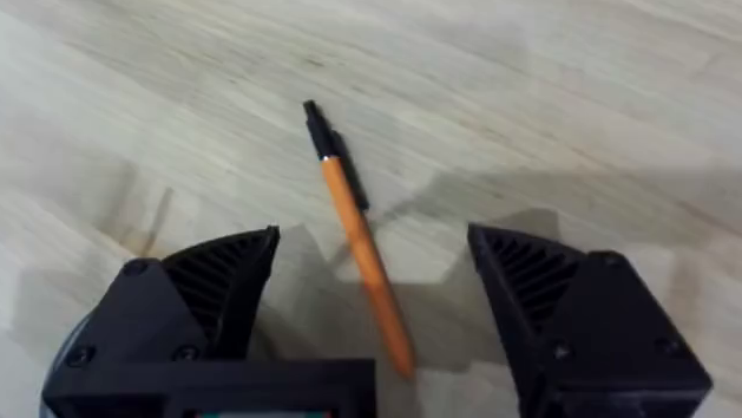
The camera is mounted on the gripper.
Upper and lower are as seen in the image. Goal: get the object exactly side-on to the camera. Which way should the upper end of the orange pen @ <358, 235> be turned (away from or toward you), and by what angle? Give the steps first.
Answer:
Ends: upper <309, 100>; lower <410, 377>
Axis, lower to upper (right, down, forward): (-0.35, -0.93, 0.11)
Result: turn it toward me by 4 degrees
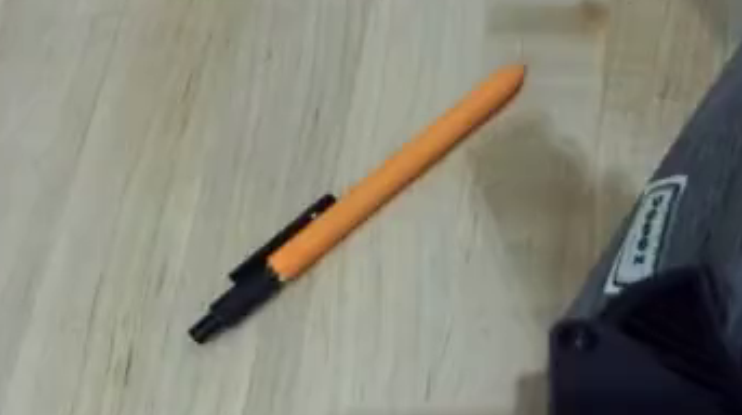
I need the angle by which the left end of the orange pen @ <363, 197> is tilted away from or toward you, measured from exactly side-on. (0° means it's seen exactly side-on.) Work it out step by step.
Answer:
Ends: left <189, 333>; right <526, 70>
Axis, right to left (right, down, forward): (-0.78, 0.62, -0.09)
Result: toward me by 6 degrees
